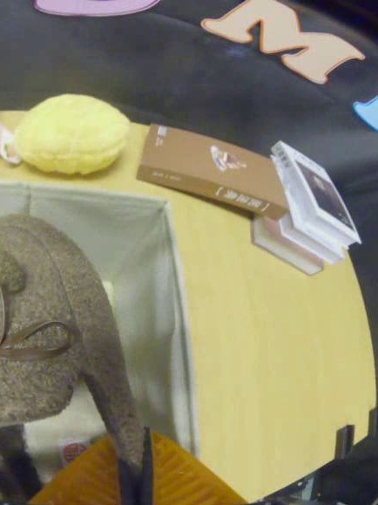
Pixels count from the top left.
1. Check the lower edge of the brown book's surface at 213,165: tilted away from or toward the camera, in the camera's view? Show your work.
Normal (right, down, forward): x=0.35, y=-0.52, z=-0.78
Result: toward
